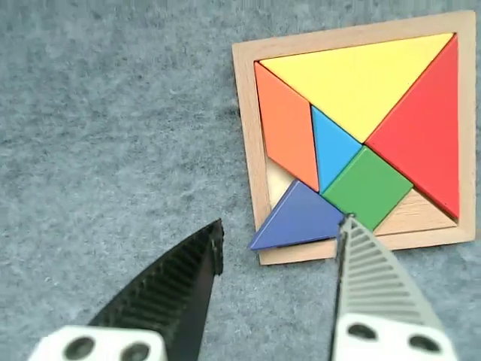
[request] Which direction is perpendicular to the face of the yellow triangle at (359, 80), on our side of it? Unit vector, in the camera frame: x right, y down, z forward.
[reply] (-0.03, 0.19, -0.98)
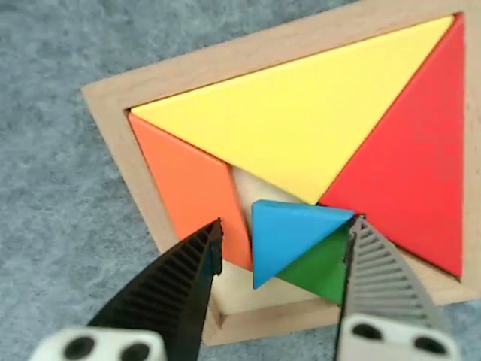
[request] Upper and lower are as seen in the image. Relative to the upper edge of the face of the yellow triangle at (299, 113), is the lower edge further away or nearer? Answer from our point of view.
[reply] Further away
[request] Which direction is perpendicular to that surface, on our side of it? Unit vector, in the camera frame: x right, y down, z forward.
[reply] (-0.04, 0.45, -0.89)
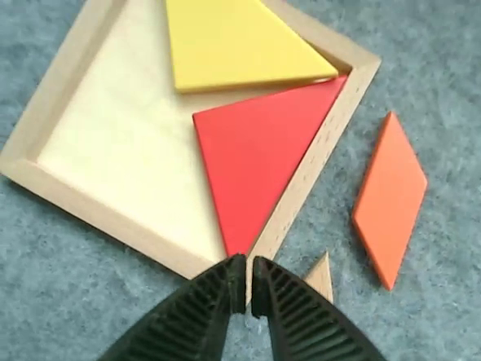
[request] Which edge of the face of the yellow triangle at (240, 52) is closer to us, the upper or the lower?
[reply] The lower edge
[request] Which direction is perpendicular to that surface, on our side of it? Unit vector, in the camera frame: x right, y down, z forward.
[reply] (-0.05, -0.11, -0.99)
